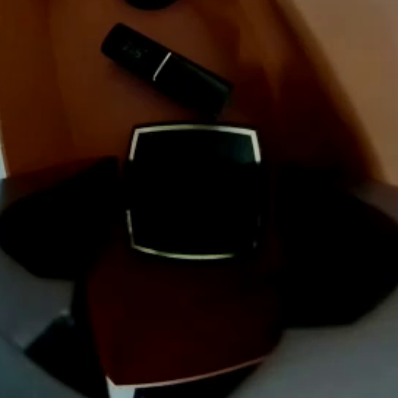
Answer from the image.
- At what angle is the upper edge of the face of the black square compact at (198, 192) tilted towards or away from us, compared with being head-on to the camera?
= Towards us by 7°
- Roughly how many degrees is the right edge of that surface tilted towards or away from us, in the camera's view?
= Towards us by 3°
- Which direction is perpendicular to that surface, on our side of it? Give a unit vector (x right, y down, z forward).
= [-0.06, 0.15, -0.99]
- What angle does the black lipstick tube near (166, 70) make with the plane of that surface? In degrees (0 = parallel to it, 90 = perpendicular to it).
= 5°
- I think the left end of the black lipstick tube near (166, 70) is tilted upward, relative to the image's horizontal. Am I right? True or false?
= True
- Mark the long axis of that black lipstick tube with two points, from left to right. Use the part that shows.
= (106, 36) and (225, 103)
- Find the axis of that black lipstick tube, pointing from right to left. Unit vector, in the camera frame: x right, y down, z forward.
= [-0.86, -0.49, -0.11]
